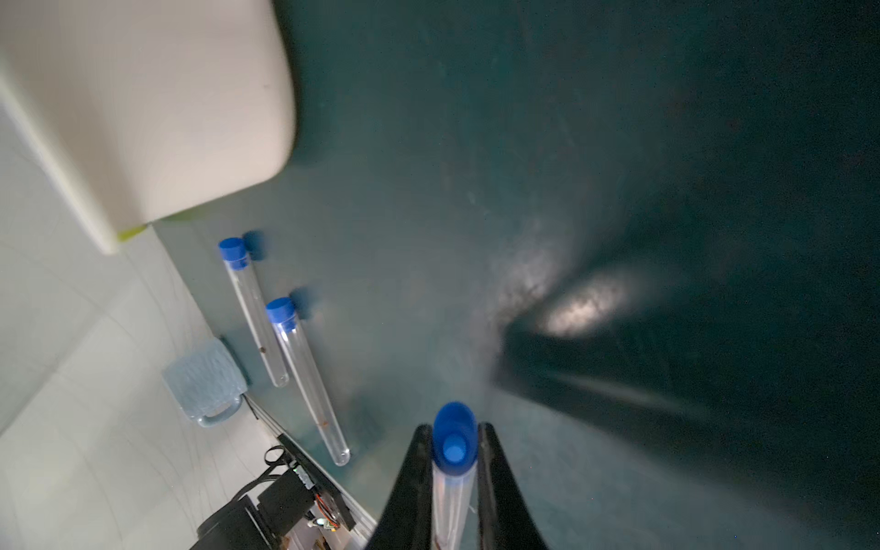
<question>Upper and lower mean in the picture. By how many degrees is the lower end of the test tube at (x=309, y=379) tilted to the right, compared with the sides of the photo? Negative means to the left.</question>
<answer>23</answer>
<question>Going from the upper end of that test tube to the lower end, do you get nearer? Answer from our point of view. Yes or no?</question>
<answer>no</answer>
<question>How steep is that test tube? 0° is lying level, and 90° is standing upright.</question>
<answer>2°</answer>
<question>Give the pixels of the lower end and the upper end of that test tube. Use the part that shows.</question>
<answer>(x=344, y=464) and (x=275, y=299)</answer>
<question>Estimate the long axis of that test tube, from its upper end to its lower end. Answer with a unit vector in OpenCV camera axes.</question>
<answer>(0.12, 0.87, 0.49)</answer>
